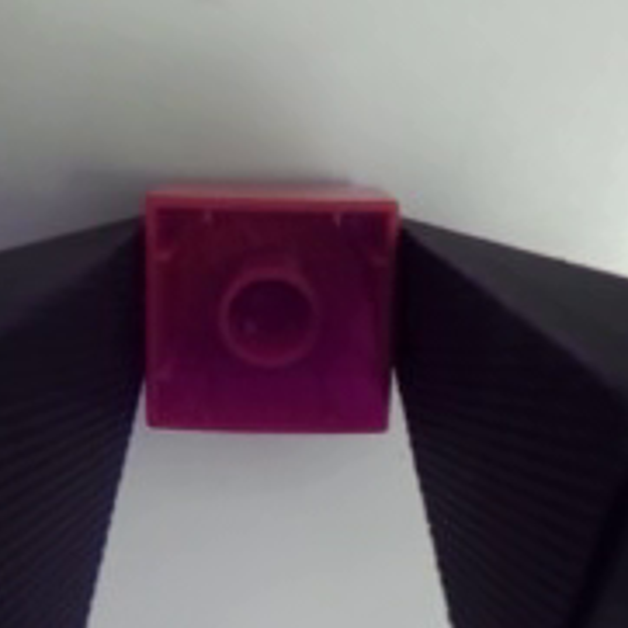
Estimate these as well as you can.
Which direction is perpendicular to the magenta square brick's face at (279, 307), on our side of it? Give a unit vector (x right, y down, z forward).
[0.03, 0.35, -0.94]
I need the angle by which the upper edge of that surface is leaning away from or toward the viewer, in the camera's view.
20° toward the viewer
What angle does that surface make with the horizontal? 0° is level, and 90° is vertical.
5°
